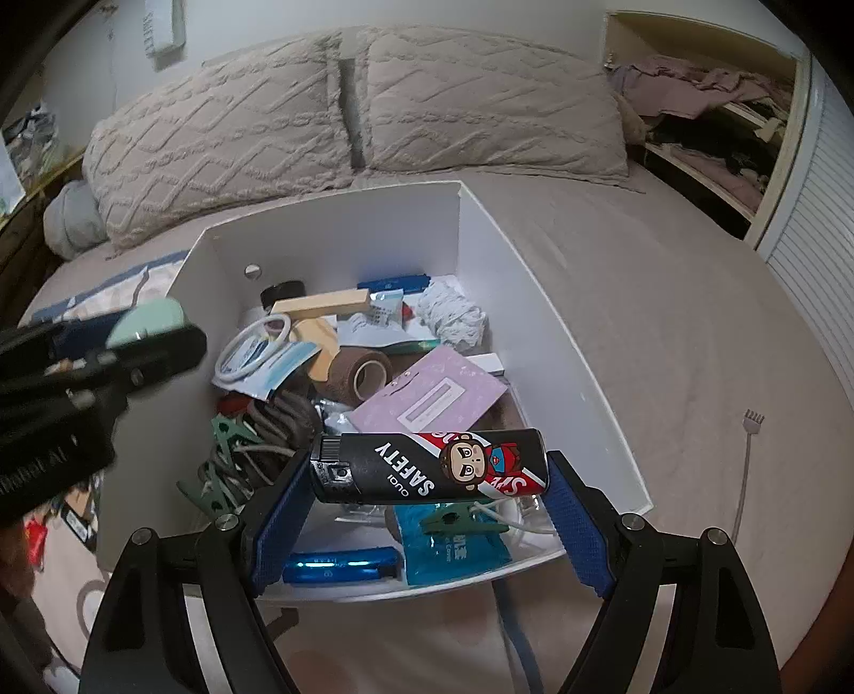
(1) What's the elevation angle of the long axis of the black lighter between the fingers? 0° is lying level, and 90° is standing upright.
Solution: 1 degree
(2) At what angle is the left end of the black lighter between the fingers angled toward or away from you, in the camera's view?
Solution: 0 degrees
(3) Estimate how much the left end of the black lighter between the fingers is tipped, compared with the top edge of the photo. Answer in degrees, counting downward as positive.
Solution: 4
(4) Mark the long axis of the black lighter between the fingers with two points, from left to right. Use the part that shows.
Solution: (310, 472) and (547, 457)
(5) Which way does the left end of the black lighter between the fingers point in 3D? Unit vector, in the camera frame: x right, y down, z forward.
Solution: (-1.00, 0.06, -0.02)
